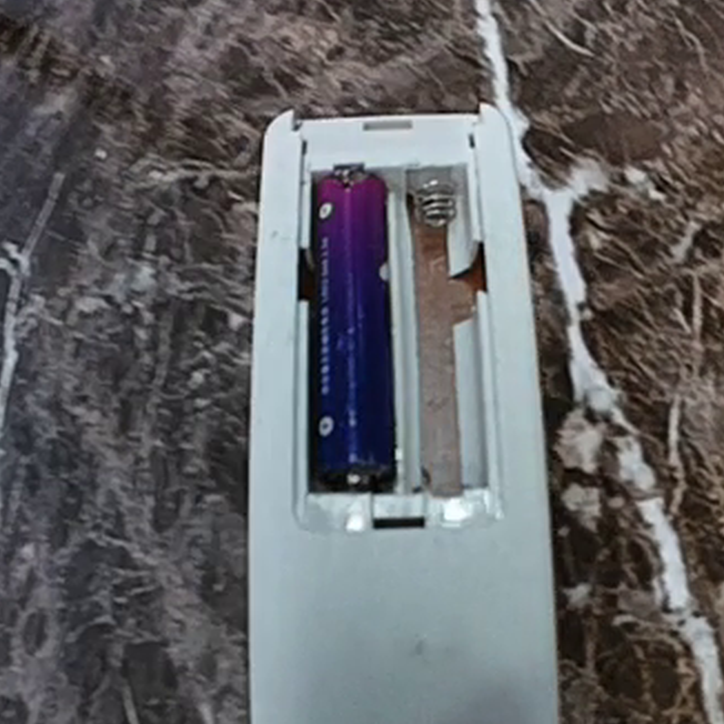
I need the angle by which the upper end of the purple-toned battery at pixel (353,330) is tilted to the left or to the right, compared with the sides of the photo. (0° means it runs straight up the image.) 0 degrees.
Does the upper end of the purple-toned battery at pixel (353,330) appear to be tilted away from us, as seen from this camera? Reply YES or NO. YES
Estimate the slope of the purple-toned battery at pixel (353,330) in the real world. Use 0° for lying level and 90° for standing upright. 4 degrees.
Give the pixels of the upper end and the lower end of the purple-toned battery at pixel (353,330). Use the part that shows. (354,172) and (353,489)
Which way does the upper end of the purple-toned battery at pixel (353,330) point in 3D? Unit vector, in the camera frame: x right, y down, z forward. x=0.00, y=-0.92, z=0.40
